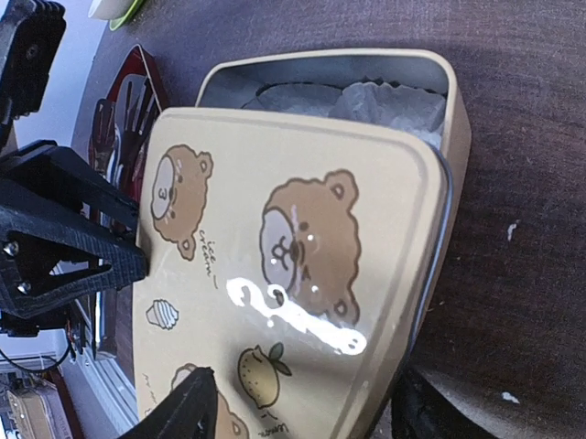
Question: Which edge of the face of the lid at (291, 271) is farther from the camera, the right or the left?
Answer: the left edge

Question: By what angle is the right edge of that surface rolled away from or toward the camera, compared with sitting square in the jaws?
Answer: toward the camera by 34 degrees

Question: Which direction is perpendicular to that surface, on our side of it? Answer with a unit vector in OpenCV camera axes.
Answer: (-0.58, -0.04, -0.81)

